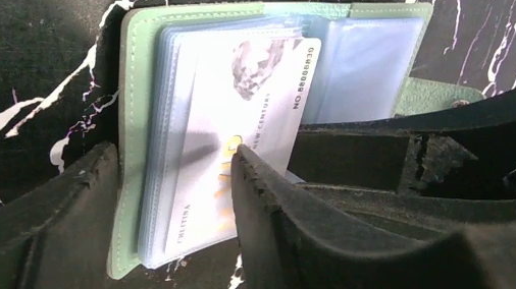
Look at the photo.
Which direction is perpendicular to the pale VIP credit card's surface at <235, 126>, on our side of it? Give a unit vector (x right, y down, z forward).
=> x=0.65, y=0.47, z=-0.60
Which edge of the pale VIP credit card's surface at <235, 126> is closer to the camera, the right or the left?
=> The left edge
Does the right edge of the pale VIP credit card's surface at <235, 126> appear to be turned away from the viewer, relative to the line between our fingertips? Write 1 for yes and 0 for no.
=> 1
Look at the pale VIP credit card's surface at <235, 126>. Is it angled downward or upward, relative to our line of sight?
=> Down
